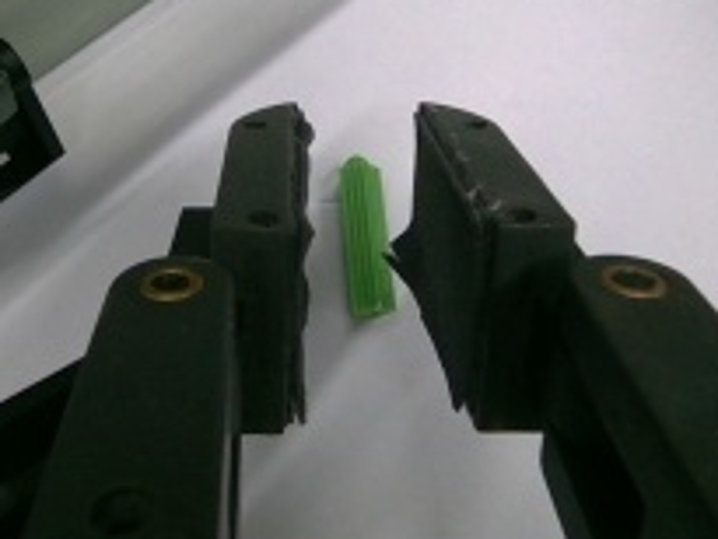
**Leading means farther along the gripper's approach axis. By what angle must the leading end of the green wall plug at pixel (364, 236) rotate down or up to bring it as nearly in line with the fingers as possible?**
Turn it 51° down.

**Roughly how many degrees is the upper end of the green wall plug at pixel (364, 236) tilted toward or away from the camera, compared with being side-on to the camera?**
17° away from the camera.

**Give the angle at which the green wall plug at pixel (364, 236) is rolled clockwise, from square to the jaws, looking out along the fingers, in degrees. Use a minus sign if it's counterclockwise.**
-6

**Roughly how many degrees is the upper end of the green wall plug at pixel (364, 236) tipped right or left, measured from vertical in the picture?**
6° left.

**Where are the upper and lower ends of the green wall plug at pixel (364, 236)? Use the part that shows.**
(355, 155) and (373, 319)

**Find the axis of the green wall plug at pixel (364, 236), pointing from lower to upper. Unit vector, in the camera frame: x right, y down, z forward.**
[-0.10, -0.96, 0.25]

